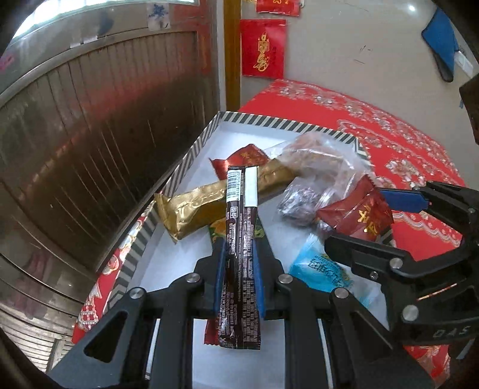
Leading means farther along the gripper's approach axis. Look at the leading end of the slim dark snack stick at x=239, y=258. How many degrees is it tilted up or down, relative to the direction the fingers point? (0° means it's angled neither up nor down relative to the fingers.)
43° up
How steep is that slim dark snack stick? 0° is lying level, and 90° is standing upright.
9°
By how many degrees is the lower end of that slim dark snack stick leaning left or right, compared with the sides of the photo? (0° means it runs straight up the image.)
0°
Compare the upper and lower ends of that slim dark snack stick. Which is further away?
the upper end
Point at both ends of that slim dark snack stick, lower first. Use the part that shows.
x=239, y=349 and x=240, y=166
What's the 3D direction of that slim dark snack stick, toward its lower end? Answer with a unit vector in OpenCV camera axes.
(0.00, 0.85, -0.53)
